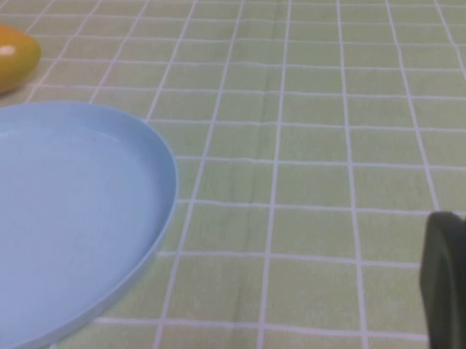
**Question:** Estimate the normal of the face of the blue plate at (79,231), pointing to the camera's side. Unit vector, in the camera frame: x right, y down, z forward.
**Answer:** x=-0.06, y=-0.73, z=-0.68

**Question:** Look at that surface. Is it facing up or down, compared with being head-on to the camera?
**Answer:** up

